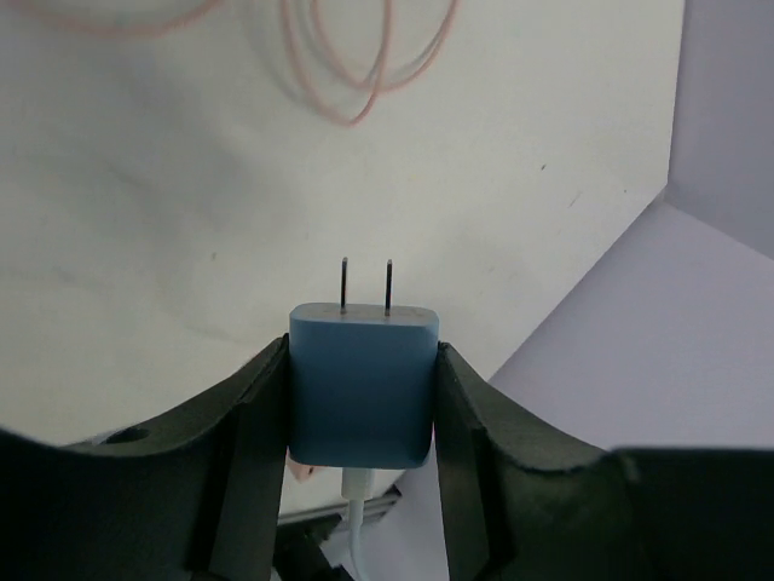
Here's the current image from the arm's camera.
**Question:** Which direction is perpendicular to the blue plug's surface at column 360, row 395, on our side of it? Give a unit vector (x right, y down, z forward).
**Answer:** x=0.01, y=0.21, z=-0.98

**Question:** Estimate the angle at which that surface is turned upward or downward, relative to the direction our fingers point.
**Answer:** 38 degrees up.

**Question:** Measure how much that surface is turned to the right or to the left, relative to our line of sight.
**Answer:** 3 degrees left.

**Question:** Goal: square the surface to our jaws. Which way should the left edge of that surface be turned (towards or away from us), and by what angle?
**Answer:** Turn it 1 degree away from us.

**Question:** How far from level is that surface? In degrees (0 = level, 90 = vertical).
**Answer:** 50 degrees.

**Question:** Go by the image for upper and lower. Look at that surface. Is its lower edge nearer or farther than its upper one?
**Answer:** Farther.

